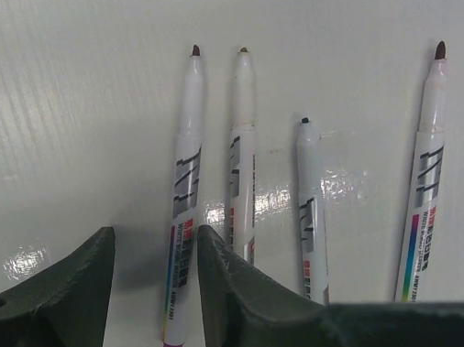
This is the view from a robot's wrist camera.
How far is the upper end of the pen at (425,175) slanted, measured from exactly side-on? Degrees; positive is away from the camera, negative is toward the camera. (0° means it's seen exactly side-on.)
-11

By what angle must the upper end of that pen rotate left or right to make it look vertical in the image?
Turn it 7° left.

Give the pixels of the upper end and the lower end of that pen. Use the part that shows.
(441,41) and (410,304)

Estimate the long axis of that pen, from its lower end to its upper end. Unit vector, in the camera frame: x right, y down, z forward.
x=0.01, y=-0.98, z=-0.20

